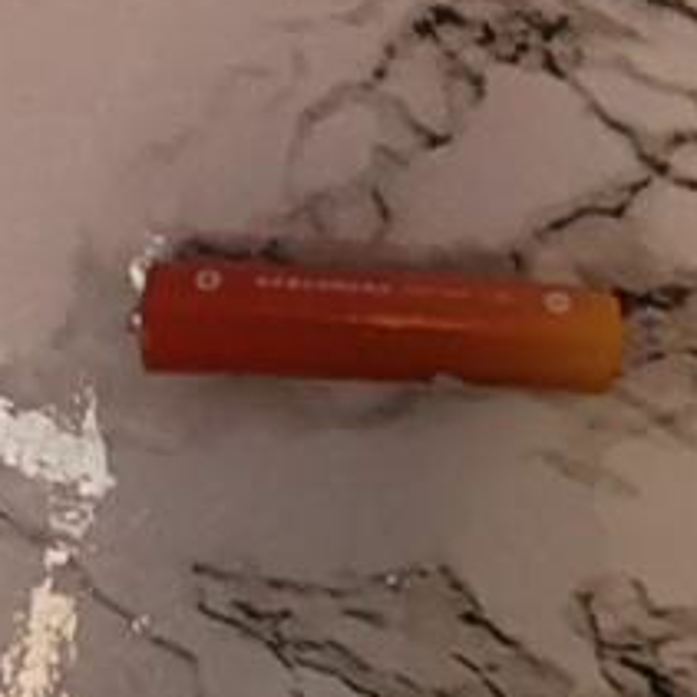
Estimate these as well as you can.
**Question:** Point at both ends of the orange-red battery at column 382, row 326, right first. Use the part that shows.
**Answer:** column 623, row 339 and column 140, row 321

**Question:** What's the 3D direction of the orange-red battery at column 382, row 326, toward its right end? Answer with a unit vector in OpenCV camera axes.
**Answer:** x=1.00, y=0.04, z=0.03

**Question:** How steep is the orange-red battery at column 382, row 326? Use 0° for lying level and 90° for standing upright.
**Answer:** 0 degrees

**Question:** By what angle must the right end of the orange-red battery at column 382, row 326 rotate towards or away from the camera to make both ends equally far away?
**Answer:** turn it 3 degrees towards the camera

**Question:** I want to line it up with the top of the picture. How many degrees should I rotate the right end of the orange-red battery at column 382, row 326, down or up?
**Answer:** turn it 2 degrees up

